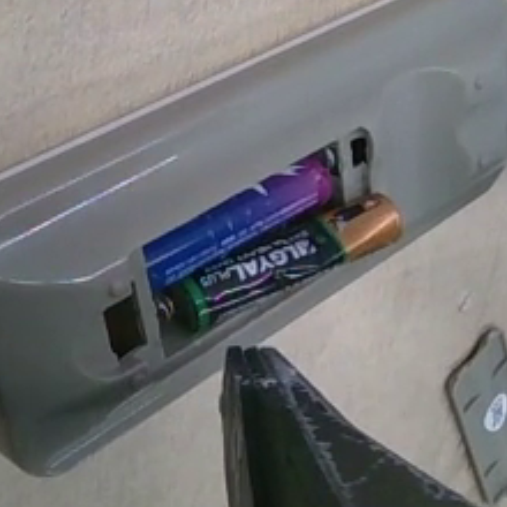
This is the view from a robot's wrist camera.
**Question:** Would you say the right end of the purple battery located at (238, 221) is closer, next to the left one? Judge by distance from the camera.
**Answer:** no

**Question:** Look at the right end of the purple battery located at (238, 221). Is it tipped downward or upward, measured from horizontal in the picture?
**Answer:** up

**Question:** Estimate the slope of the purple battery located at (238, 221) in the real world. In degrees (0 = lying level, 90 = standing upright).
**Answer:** 0°

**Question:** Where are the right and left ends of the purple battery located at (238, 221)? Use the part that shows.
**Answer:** (333, 172) and (144, 269)

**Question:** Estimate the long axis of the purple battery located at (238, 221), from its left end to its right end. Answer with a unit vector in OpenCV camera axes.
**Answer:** (0.71, -0.39, 0.59)

